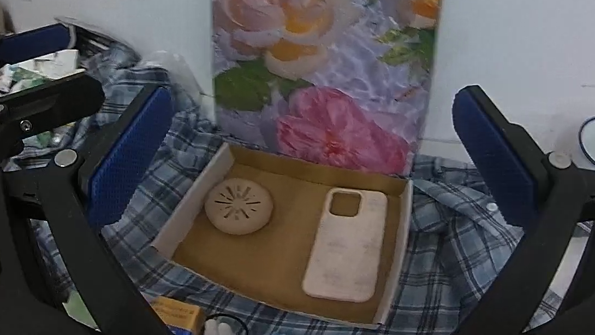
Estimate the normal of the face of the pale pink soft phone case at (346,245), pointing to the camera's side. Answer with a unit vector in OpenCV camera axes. x=-0.08, y=-0.60, z=-0.80
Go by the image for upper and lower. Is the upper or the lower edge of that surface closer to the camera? lower
